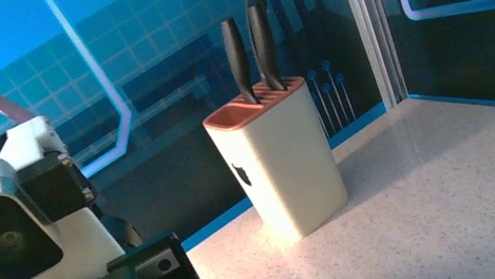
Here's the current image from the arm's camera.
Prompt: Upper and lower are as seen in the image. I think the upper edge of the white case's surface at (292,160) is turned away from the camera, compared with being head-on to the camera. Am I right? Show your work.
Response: Normal (right, down, forward): [0.43, 0.14, -0.89]
Result: no

